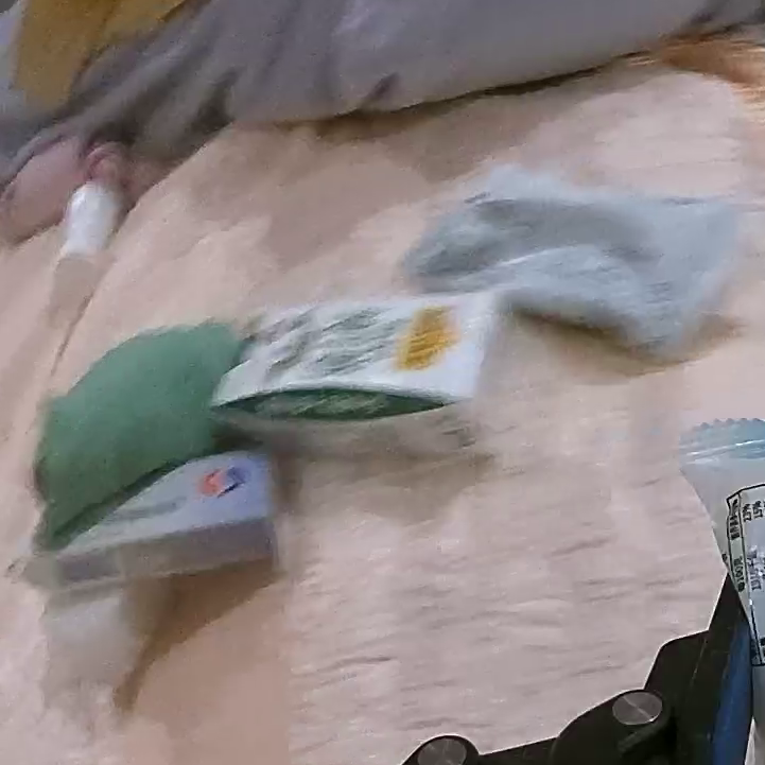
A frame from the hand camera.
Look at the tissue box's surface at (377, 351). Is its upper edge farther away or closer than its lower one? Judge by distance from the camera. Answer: farther away
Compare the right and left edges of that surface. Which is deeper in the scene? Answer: left
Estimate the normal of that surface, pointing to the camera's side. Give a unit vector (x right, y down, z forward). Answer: [-0.41, -0.59, -0.69]
